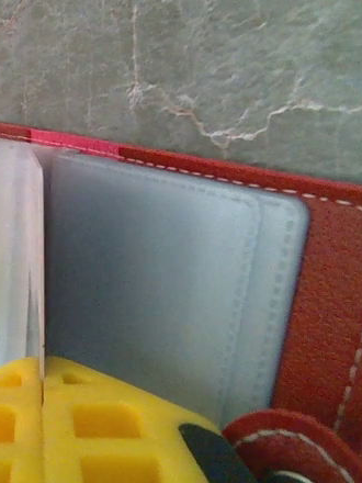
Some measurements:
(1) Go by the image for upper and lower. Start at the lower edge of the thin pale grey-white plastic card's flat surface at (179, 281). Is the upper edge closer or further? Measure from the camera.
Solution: closer
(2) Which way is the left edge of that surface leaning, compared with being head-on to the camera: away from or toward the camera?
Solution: away
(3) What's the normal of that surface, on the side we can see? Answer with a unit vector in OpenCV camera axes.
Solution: (-0.62, 0.09, -0.78)
